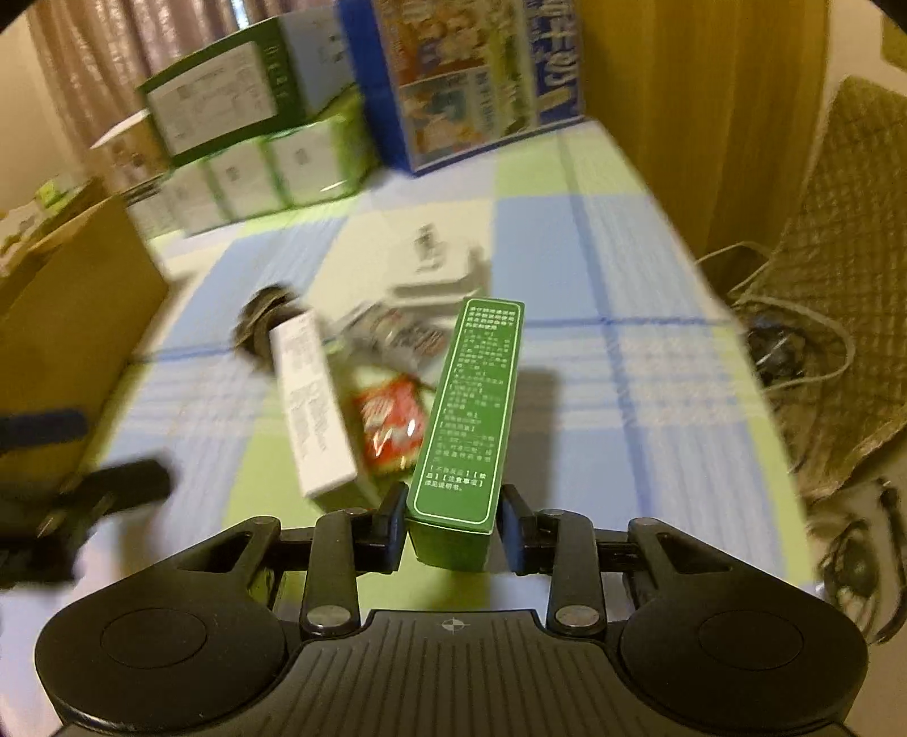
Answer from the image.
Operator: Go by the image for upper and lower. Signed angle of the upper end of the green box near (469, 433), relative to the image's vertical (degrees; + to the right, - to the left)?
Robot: 11
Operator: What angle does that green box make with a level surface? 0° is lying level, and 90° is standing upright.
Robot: 0 degrees.
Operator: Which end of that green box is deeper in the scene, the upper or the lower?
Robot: Upper.
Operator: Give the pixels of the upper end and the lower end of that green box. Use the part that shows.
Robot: (494, 298) and (443, 567)
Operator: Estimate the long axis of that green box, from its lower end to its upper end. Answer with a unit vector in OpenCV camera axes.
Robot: (0.18, -0.77, 0.61)
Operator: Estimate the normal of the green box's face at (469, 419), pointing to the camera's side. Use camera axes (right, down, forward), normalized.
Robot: (-0.01, -0.64, -0.77)
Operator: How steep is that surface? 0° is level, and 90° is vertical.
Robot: 7 degrees.
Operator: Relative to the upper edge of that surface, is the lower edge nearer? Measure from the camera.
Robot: Yes.
